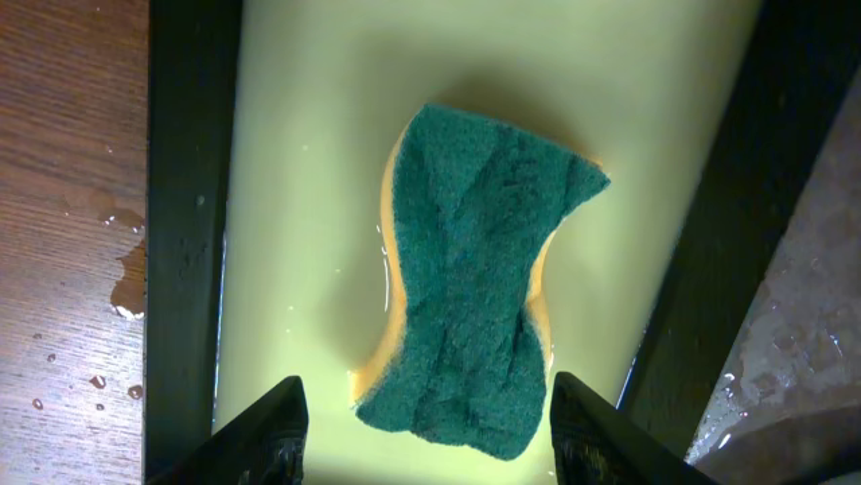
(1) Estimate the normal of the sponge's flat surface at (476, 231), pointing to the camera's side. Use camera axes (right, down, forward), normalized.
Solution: (-0.07, 0.23, -0.97)
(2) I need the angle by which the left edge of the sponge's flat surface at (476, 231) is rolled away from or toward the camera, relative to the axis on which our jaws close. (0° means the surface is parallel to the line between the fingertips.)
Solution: away by 4 degrees
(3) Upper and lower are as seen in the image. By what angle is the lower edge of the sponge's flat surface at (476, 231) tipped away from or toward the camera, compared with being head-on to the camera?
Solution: away by 12 degrees
